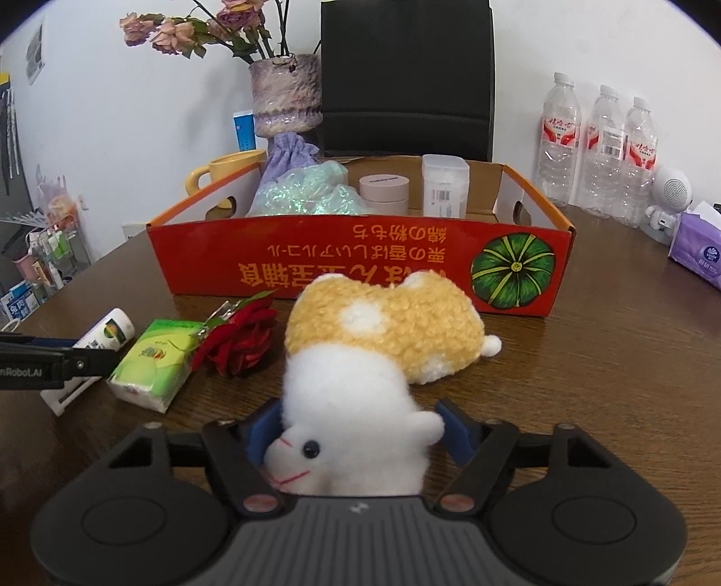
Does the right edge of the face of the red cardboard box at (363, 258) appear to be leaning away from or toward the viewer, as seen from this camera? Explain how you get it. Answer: Normal (right, down, forward): (-0.17, 0.59, -0.79)
Result: Toward.
